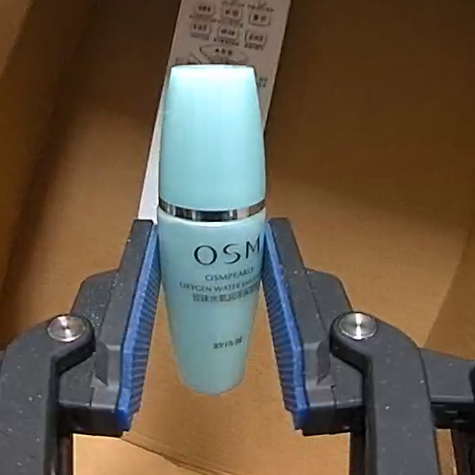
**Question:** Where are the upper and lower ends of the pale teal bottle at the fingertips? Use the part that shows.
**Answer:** (216, 65) and (209, 393)

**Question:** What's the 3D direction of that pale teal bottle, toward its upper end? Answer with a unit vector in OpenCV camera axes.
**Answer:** (0.03, -0.91, -0.42)

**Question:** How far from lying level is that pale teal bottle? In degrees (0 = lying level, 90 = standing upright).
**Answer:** 14 degrees

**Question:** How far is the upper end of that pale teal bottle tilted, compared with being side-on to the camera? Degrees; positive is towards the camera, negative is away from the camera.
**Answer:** 27

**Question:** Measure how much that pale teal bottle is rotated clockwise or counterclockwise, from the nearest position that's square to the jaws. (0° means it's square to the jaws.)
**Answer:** Clockwise by 1 degree

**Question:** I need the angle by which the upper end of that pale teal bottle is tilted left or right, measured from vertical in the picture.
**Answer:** Right by 1 degree

